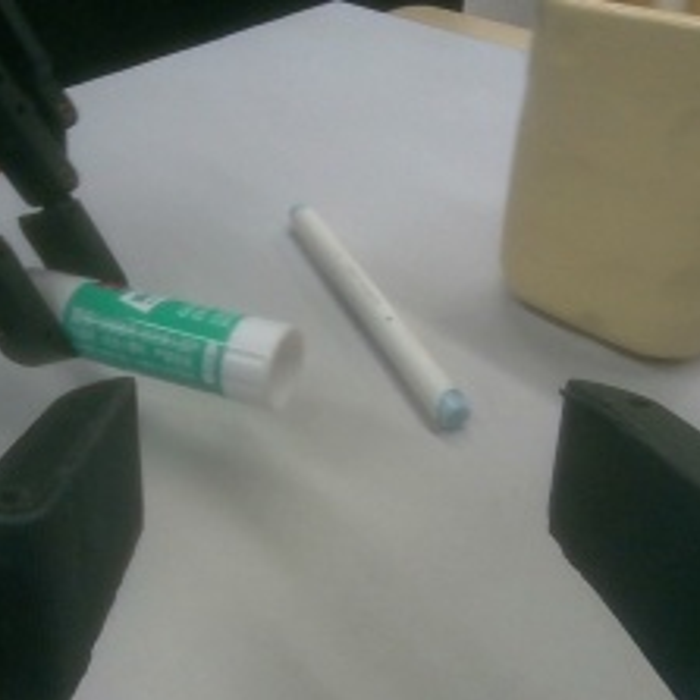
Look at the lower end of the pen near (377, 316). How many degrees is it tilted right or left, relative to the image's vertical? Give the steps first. Ends: lower (460, 425); upper (294, 208)
Result: 37° right.
